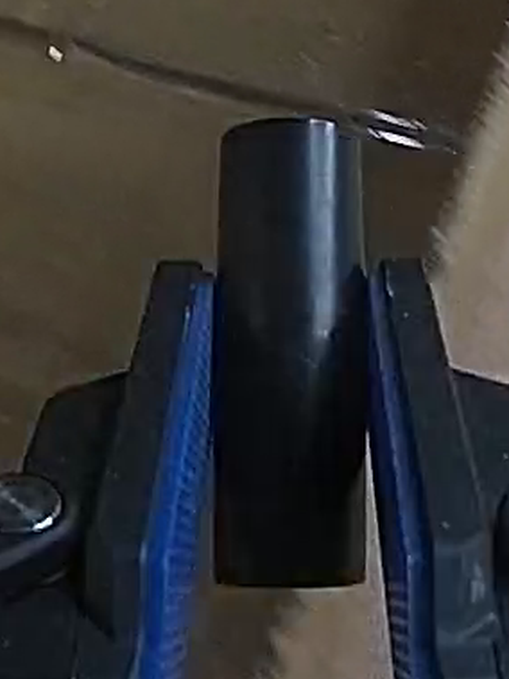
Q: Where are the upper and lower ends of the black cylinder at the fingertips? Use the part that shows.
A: column 298, row 117 and column 286, row 588
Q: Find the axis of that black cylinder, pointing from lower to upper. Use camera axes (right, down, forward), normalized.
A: [0.03, -1.00, 0.05]
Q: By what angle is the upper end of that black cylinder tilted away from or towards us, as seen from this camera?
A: 2° away
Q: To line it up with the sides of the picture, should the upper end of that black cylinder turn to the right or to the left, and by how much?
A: Turn it 1° left
